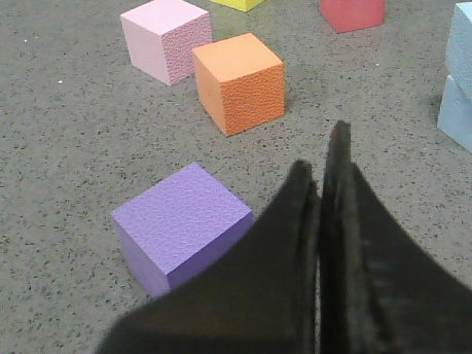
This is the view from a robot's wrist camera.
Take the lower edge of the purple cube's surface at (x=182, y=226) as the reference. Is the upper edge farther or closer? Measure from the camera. farther
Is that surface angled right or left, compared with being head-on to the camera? left
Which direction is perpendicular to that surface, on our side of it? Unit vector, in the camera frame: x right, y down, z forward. x=-0.09, y=-0.69, z=-0.72
